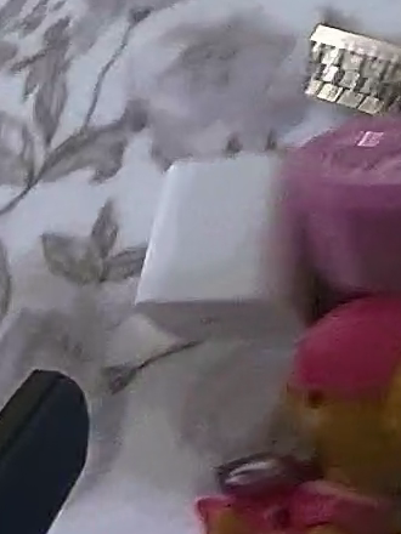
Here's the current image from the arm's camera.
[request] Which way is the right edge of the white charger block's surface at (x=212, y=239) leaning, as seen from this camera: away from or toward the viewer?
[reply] Toward the viewer
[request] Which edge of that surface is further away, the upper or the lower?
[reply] The upper edge
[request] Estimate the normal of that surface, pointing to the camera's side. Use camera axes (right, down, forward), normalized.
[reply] (-0.44, -0.44, -0.78)
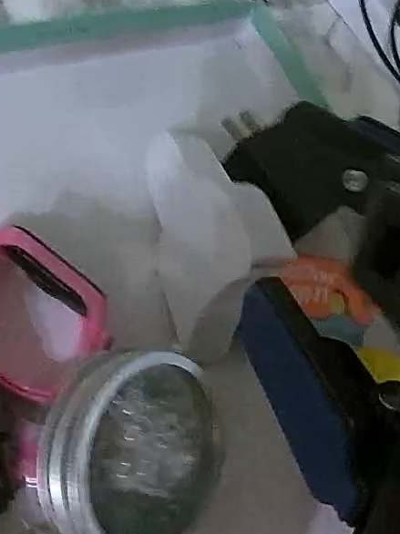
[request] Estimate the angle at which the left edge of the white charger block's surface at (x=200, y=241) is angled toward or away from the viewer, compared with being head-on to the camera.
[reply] Away from the viewer by 54°
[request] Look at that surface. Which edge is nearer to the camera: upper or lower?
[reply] The lower edge
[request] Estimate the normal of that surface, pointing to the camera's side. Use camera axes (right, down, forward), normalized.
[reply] (-0.81, -0.08, -0.58)
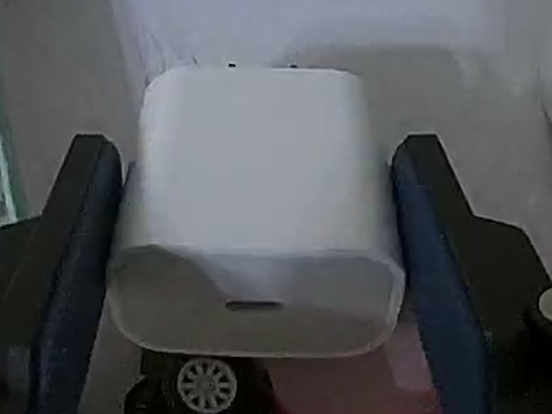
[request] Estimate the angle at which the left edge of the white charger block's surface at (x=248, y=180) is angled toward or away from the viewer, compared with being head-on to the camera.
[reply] Toward the viewer by 6°
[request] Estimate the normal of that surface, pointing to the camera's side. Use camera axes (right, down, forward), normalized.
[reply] (0.11, -0.57, -0.82)
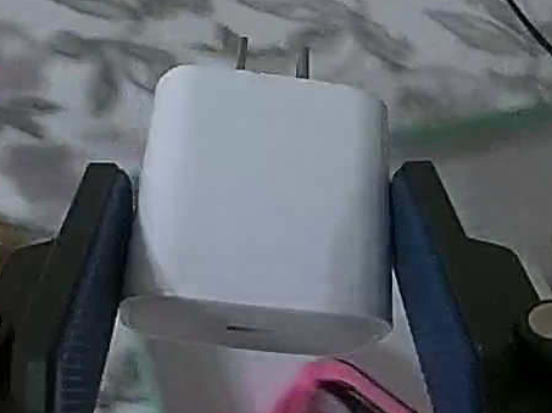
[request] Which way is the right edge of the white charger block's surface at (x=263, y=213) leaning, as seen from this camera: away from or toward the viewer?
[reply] Away from the viewer
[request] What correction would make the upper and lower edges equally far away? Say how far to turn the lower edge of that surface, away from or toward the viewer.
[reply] Turn it away from the viewer by 23°
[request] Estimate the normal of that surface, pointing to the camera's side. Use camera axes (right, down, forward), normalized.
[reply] (0.24, -0.38, -0.89)
